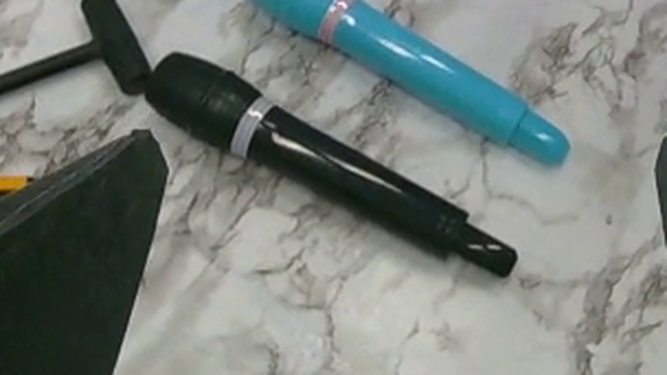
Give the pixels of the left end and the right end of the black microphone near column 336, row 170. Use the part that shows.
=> column 153, row 72 and column 515, row 265
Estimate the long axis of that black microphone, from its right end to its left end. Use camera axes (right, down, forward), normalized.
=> [-0.87, -0.47, 0.11]
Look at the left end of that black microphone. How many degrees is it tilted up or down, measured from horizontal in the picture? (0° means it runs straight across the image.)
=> 28° up.
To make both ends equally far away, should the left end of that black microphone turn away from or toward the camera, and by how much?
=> Turn it 7° toward the camera.
